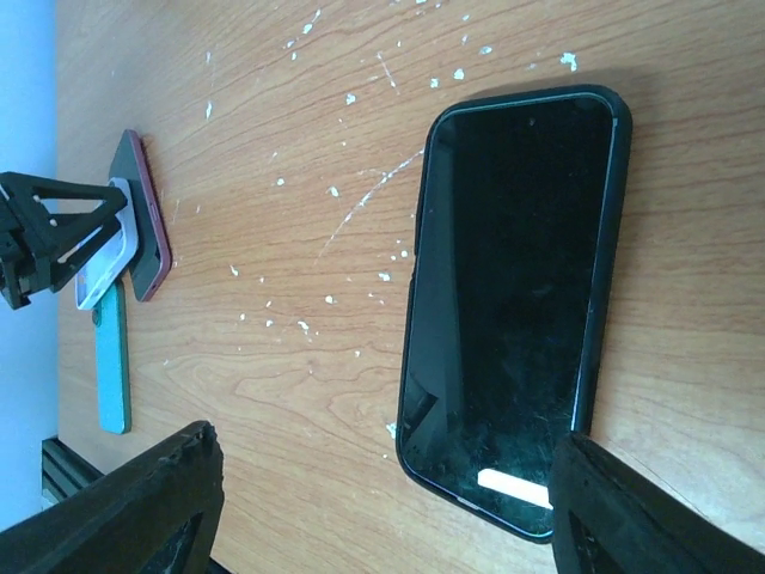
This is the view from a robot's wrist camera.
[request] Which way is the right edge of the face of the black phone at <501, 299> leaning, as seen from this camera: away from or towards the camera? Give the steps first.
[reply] Normal (right, down, forward): x=-0.69, y=0.01, z=-0.72
Result: towards
